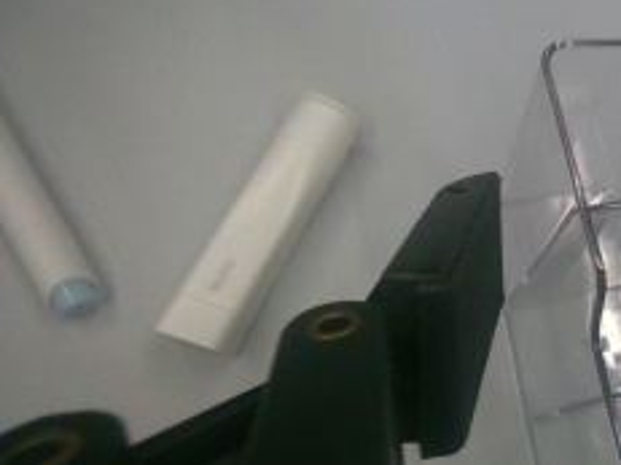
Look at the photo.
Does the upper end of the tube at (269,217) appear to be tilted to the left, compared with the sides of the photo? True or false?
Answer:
False.
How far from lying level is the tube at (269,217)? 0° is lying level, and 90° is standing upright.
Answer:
2°.
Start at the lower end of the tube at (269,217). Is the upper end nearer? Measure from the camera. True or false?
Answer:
False.
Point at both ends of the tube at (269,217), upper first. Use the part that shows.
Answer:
(340,105) and (191,343)
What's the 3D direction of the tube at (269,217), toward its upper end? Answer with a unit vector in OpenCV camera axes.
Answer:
(0.45, -0.86, 0.23)
